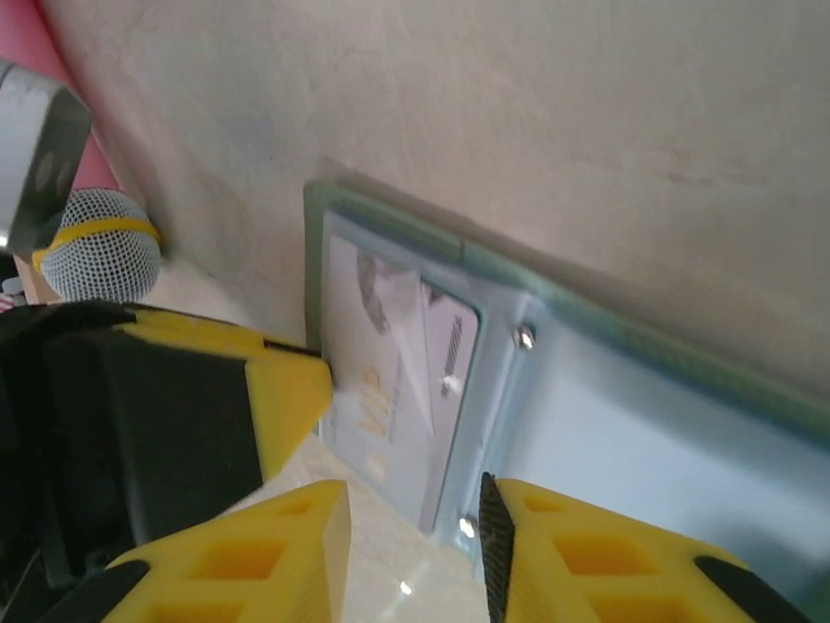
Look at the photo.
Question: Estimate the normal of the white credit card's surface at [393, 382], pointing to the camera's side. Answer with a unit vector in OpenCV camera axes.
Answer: (-0.66, 0.28, -0.70)

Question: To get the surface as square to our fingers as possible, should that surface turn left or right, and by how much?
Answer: Turn it right by 41 deg.

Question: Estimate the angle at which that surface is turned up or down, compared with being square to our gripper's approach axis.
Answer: Up by 5 deg.

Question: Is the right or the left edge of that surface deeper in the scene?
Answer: The left edge.

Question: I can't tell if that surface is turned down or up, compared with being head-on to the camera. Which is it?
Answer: Down.

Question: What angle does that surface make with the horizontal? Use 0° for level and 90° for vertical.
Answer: 1 deg.

